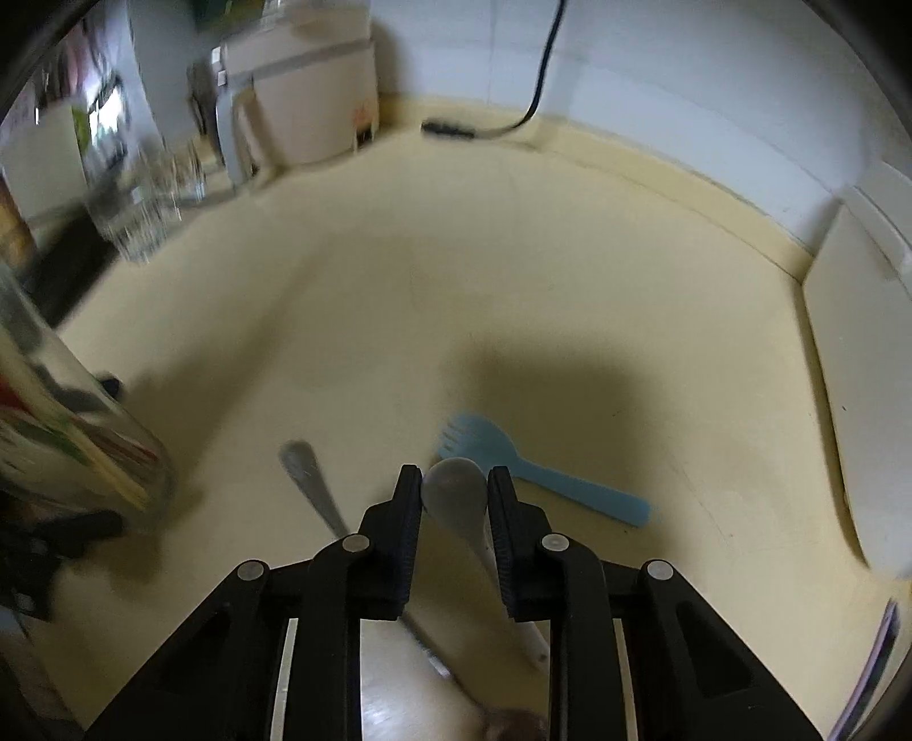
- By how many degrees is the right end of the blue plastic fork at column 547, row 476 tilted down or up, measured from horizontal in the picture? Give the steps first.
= Ends: right column 648, row 521; left column 445, row 427
Result: down by 25 degrees
